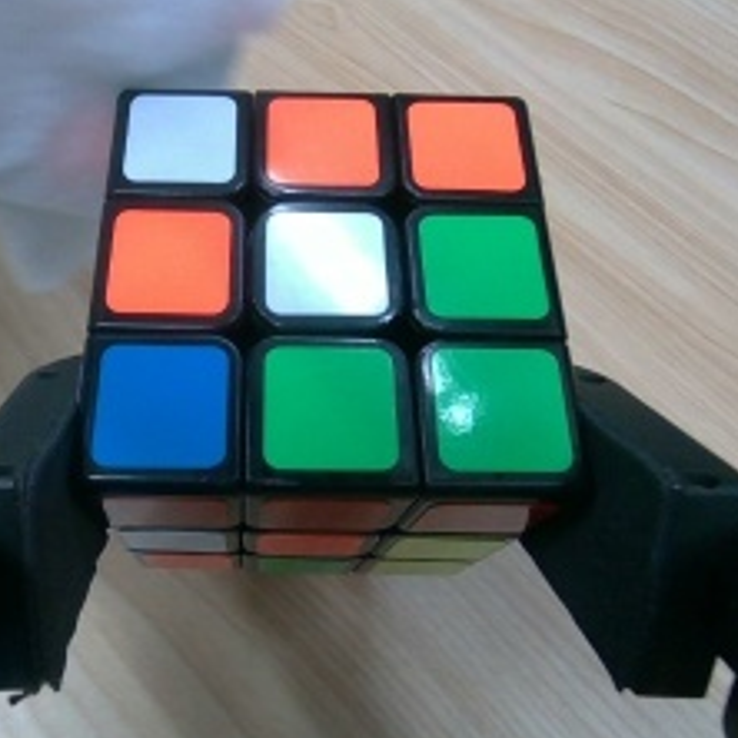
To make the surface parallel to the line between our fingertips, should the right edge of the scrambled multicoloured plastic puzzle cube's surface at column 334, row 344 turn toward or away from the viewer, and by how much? turn it away from the viewer by 1 deg
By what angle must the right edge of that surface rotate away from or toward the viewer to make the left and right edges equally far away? turn it toward the viewer by 7 deg
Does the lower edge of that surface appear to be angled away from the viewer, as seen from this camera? no
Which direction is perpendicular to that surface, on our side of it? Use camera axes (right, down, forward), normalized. [0.15, -0.44, -0.89]
